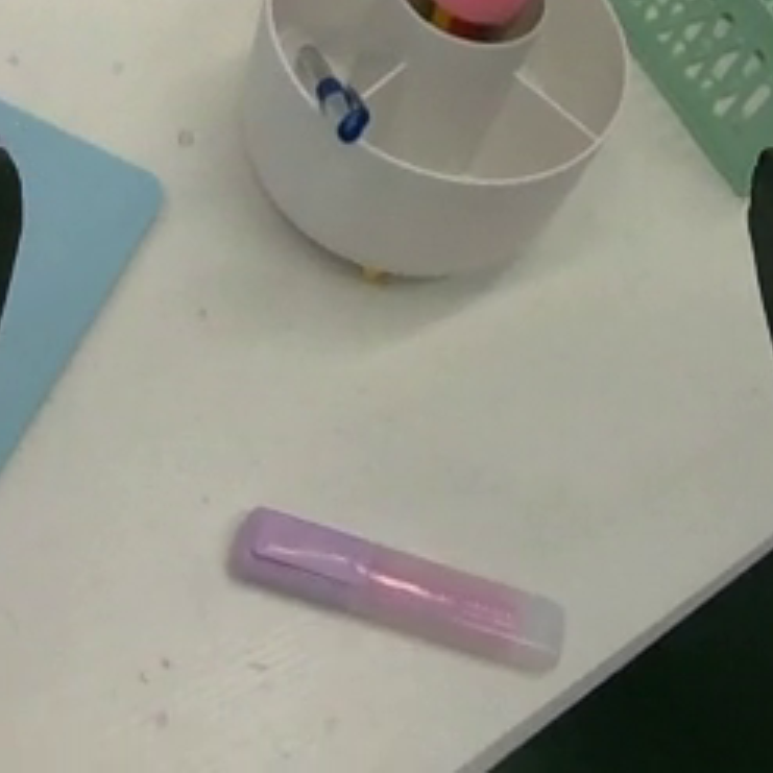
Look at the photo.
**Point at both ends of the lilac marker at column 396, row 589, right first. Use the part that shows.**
column 561, row 642 and column 236, row 536

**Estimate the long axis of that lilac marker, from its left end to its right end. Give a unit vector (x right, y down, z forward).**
[0.93, 0.32, 0.16]

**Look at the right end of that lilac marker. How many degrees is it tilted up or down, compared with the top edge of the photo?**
18 degrees down

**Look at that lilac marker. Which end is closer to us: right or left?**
left

